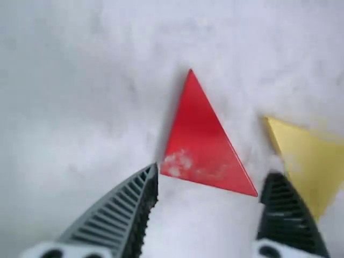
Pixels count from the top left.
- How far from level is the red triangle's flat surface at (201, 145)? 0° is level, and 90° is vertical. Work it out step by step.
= Normal (right, down, forward): [0.01, 0.28, -0.96]
Up: [0.02, 0.30, -0.95]
Result: 1 degree
